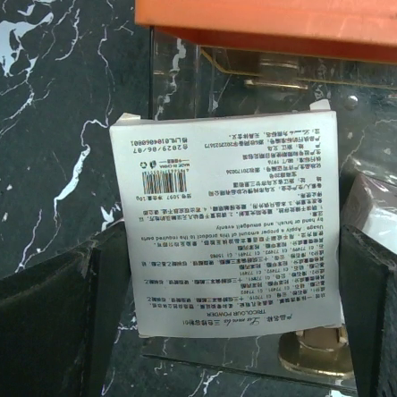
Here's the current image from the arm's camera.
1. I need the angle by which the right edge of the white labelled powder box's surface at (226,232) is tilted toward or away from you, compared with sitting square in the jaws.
Away by 2 degrees.
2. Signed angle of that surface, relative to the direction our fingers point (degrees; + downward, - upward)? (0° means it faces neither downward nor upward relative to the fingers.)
-38
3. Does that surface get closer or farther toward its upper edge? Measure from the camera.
Closer.
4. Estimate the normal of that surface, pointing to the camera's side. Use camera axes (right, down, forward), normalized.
[-0.09, 0.24, -0.97]
